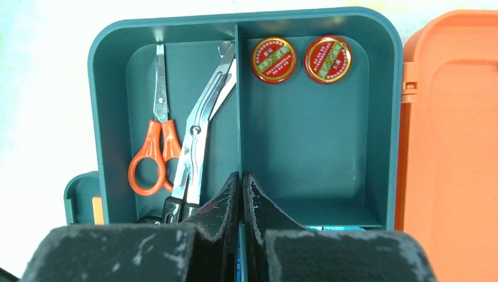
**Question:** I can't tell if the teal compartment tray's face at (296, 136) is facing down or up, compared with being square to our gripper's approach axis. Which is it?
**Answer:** up

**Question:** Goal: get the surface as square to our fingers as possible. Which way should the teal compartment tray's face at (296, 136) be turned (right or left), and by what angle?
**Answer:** turn it right by 6°

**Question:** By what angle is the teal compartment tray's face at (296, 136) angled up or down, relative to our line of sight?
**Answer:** down by 7°

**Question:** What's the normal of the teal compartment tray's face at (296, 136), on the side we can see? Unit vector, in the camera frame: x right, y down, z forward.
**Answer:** (-0.06, 0.13, -0.99)

